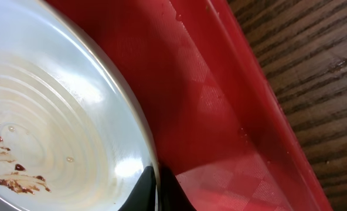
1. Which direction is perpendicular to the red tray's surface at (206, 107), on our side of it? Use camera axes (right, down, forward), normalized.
x=-0.20, y=0.41, z=-0.89
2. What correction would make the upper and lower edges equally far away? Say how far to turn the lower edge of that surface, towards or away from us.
turn it towards us by 25°
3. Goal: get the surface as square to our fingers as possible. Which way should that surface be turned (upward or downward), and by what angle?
turn it up by 1°
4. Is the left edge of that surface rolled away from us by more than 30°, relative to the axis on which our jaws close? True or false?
false
